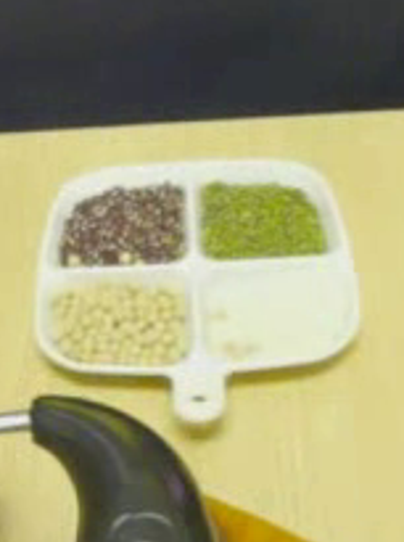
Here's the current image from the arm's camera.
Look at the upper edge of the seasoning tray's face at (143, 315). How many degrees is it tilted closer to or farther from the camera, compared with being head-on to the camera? farther by 39 degrees
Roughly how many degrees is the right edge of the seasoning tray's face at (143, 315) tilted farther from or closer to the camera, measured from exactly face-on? closer by 5 degrees
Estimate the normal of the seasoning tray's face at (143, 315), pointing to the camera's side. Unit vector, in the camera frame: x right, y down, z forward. x=-0.03, y=-0.67, z=-0.74
